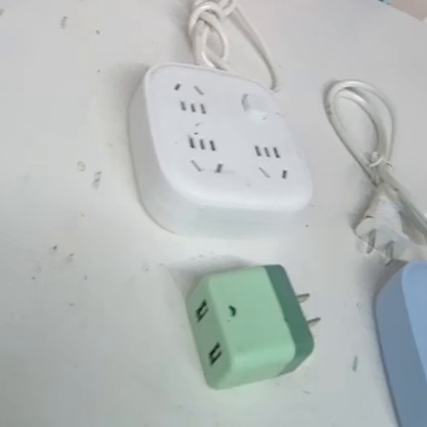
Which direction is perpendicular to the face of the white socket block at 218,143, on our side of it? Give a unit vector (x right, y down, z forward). [0.42, -0.56, -0.71]
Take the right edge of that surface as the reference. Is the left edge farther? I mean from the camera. No
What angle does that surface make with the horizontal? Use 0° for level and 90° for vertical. 0 deg
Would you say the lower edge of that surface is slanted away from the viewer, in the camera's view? No
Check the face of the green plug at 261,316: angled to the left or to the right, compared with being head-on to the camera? To the right
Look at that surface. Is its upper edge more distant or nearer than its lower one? More distant
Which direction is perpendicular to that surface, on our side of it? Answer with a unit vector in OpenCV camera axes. [0.38, -0.55, -0.74]
